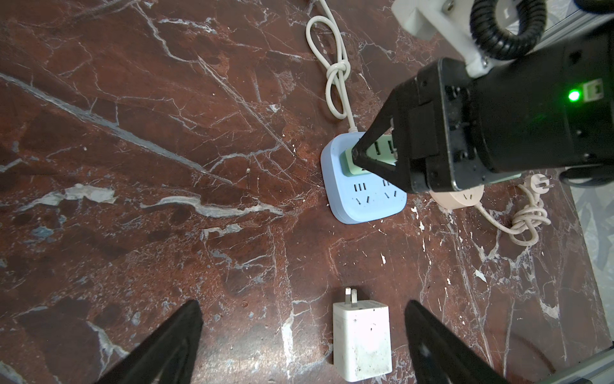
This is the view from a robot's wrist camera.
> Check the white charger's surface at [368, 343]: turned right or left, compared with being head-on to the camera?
Right.
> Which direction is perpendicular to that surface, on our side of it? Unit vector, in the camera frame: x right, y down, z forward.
[0.38, -0.21, -0.90]
